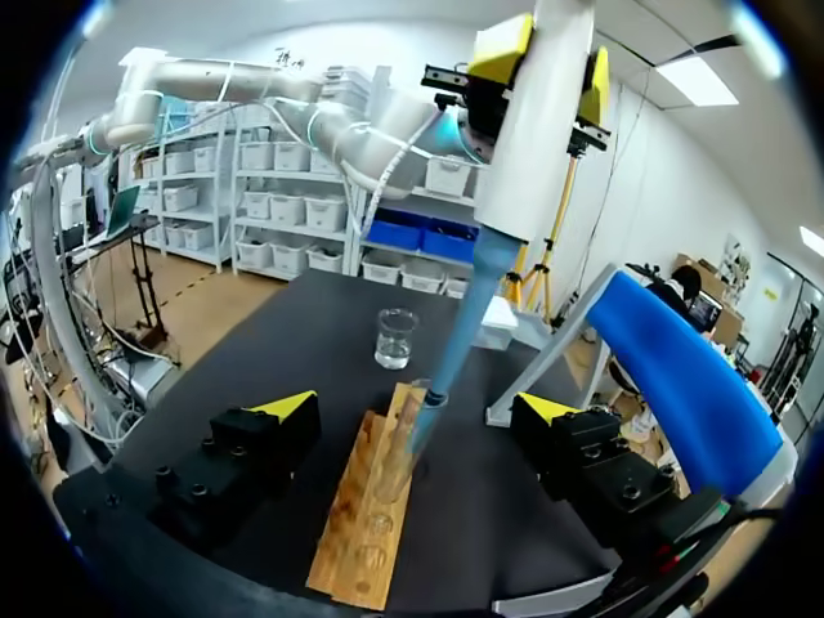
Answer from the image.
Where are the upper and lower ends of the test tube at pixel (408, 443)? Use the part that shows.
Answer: (430, 380) and (384, 503)
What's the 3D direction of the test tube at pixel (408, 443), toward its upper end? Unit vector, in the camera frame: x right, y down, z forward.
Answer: [0.22, -0.89, -0.41]
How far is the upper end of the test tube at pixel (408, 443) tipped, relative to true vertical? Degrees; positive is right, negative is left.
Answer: 2
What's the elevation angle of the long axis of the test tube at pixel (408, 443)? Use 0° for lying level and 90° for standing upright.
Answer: 84°.
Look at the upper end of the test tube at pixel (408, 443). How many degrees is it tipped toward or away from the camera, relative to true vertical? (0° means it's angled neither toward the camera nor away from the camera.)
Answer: 5° away from the camera.
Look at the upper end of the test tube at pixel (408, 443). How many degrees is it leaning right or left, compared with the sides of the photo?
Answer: 20° right.
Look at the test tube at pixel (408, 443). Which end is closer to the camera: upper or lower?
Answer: The upper end.
